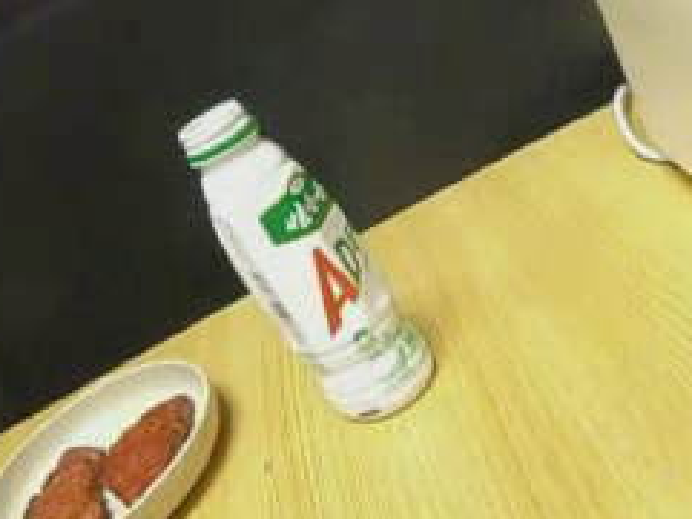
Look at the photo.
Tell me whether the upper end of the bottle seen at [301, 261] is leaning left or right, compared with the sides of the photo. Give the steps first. Ends: upper [203, 111]; lower [401, 410]
Result: Left
